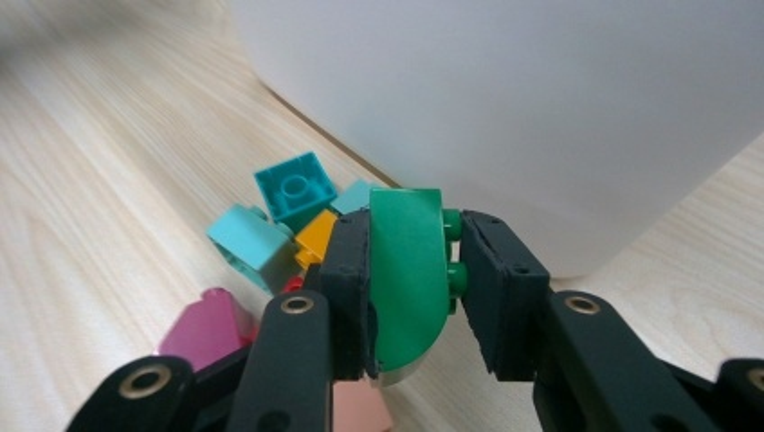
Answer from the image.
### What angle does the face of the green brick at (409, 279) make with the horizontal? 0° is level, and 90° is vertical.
13°

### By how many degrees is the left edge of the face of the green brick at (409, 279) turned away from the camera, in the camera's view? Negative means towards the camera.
-4

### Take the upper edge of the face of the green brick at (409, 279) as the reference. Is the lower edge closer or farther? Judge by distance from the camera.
Closer

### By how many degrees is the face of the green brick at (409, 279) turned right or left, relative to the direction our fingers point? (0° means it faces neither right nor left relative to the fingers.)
Left by 1°

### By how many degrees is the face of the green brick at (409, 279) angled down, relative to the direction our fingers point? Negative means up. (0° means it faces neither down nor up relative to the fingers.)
-38

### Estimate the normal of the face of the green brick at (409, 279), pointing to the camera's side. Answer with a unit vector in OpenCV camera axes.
[0.00, -0.34, -0.94]

